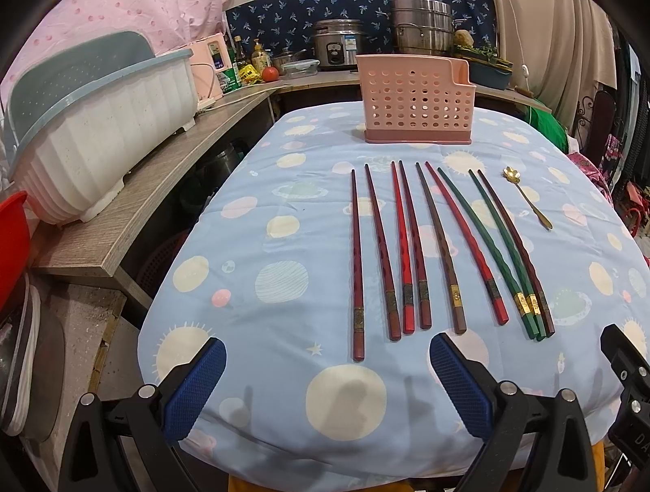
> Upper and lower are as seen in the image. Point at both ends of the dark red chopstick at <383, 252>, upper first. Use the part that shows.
<366, 164> and <395, 341>
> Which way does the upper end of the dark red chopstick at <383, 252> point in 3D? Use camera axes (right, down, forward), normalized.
(0.03, -0.72, 0.69)
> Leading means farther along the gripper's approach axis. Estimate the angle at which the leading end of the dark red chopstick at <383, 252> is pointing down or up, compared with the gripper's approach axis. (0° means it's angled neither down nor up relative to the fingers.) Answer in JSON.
{"direction": "up", "degrees": 35}
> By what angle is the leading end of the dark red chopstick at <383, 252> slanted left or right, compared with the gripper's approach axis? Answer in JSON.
{"direction": "right", "degrees": 2}
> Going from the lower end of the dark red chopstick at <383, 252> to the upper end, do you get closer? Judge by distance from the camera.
no
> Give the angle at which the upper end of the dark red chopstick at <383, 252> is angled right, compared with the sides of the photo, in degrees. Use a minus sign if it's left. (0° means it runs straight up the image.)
-10
